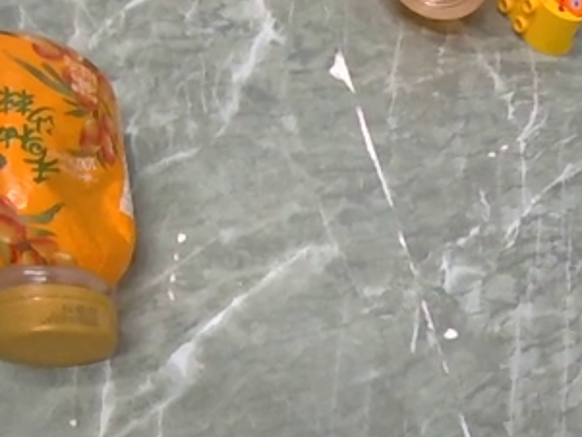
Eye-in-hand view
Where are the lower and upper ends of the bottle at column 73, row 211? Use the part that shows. column 71, row 365 and column 75, row 45
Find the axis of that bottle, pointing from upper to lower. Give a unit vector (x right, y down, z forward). (-0.02, 0.93, -0.36)
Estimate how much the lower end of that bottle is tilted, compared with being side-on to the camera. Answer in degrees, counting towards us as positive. 21
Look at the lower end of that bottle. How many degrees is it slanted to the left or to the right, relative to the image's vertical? 1 degree left
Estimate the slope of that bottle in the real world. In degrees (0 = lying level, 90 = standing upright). 11 degrees
